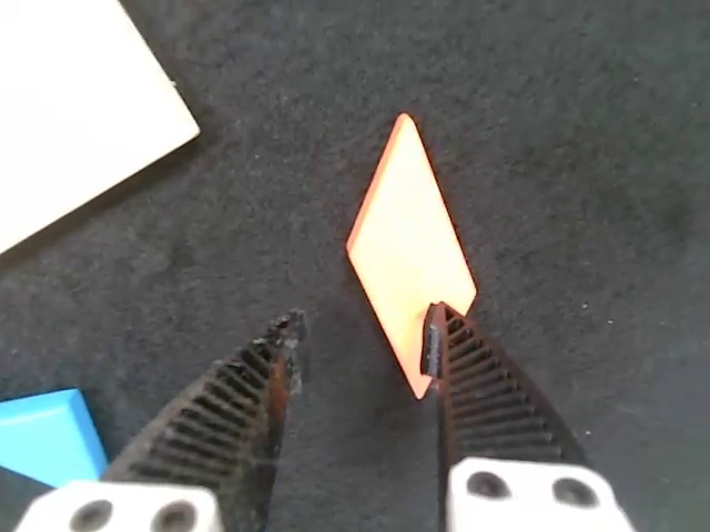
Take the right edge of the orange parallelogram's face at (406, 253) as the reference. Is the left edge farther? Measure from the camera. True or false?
False
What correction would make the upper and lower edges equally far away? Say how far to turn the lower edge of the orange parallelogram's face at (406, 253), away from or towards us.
Turn it towards us by 21 degrees
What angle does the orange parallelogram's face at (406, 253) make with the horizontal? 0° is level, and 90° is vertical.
3 degrees
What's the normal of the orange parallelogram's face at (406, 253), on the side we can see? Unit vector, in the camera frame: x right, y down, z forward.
[0.24, 0.37, -0.90]
